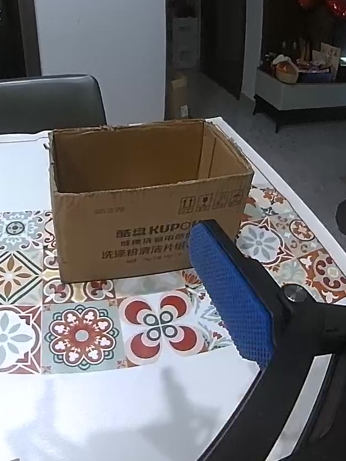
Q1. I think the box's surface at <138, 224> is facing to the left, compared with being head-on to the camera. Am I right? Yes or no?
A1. No.

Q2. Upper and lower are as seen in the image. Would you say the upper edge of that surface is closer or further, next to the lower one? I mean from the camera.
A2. Closer.

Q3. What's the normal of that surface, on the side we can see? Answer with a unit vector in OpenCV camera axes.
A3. x=0.29, y=0.70, z=-0.66

